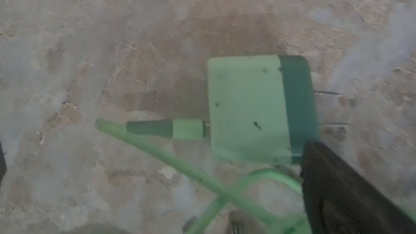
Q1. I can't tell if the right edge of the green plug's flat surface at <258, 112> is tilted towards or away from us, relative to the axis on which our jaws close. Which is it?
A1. towards

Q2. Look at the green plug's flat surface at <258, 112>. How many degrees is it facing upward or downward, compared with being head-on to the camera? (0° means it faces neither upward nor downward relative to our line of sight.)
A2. 1 deg up

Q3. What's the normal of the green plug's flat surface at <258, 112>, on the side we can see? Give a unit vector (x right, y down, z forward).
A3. [-0.08, -0.01, -1.00]

